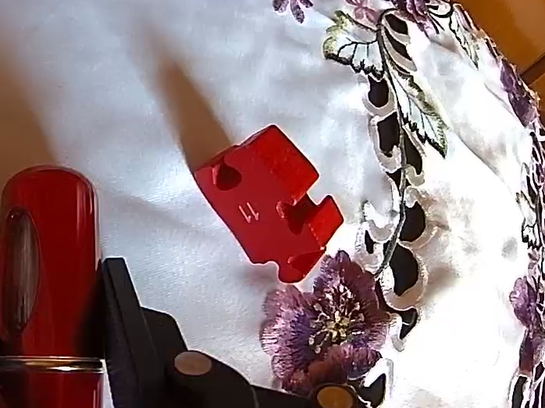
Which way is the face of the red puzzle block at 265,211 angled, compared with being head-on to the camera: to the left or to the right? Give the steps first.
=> Normal (right, down, forward): x=-0.49, y=0.47, z=-0.73
Result: To the left
